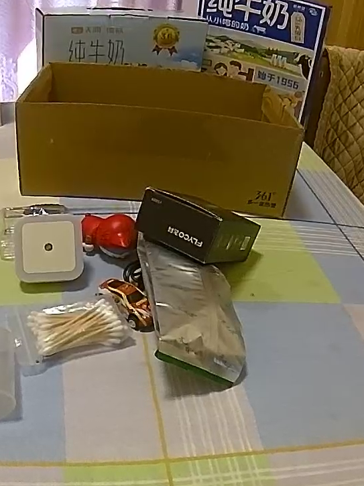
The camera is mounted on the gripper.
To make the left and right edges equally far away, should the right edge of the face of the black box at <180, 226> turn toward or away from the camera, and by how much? Turn it 24 degrees away from the camera.
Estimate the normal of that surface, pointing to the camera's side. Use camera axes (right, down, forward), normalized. x=-0.41, y=0.02, z=-0.91
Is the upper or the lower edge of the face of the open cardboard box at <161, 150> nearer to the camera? Upper.
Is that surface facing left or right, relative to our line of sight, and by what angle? 2 degrees right.
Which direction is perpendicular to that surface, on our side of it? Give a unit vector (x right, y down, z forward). x=0.05, y=0.57, z=-0.82
